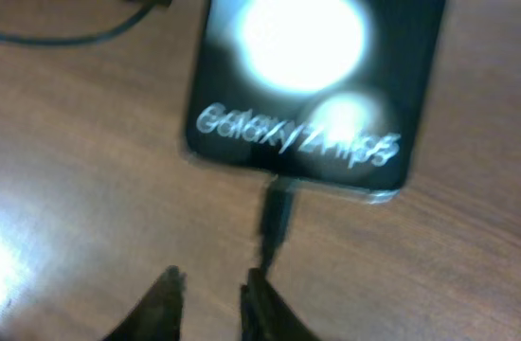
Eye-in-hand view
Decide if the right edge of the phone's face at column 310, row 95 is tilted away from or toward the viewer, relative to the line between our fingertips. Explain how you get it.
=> Normal (right, down, forward): (-0.04, -0.07, -1.00)
Line between the fingertips: (0.99, 0.01, 0.14)
Result: toward
